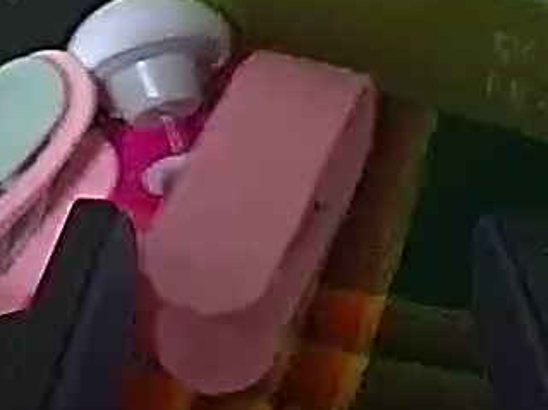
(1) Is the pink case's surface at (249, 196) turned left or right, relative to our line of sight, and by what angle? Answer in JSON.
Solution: {"direction": "left", "degrees": 5}
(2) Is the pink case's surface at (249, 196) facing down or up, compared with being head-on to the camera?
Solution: up
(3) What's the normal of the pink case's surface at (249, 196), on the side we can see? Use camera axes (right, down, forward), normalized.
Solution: x=-0.05, y=-0.54, z=-0.84
